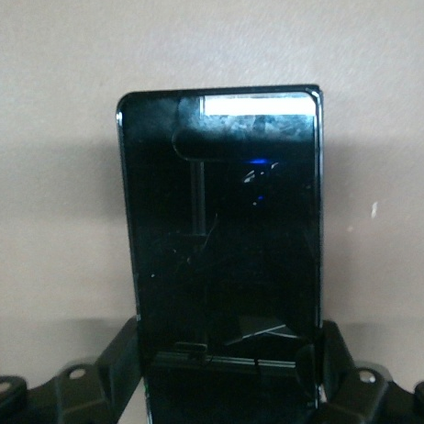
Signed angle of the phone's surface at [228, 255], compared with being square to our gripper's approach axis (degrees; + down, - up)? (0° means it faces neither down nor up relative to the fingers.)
4

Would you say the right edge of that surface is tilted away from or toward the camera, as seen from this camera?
toward

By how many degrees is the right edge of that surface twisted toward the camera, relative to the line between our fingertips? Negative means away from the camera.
6

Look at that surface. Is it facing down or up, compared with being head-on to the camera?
down

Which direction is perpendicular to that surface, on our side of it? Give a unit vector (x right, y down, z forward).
x=-0.22, y=0.21, z=-0.95

